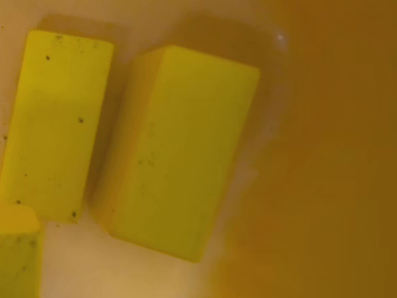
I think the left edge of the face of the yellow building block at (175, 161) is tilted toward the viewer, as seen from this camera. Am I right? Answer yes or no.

yes

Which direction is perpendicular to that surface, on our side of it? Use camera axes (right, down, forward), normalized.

[0.40, 0.13, -0.91]

